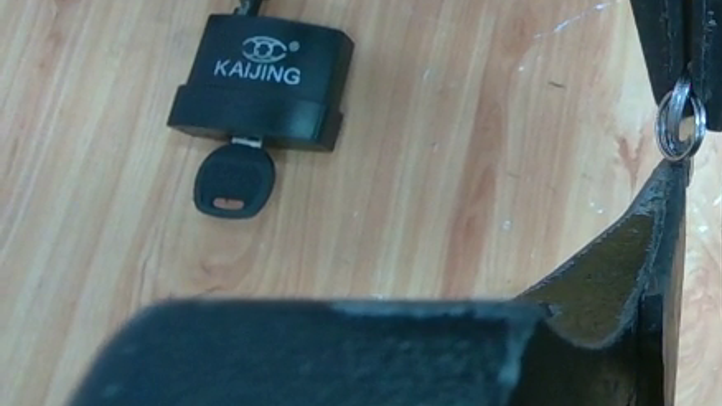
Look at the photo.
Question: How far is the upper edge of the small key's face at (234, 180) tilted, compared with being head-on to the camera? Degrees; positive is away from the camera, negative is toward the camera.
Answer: 6

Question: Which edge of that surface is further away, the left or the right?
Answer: left

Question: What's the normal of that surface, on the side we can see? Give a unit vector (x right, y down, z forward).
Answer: [-0.24, -0.07, -0.97]

